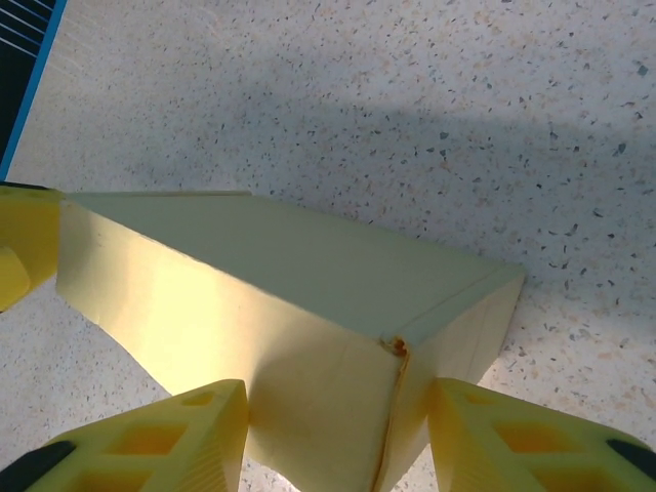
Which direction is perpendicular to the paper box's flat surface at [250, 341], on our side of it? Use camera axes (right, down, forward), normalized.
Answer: x=-0.59, y=0.04, z=-0.81
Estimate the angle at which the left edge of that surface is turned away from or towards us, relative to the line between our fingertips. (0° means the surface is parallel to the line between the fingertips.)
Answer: away by 35 degrees
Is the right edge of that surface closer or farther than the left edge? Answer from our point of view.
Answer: closer
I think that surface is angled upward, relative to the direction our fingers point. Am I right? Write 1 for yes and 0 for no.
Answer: 1
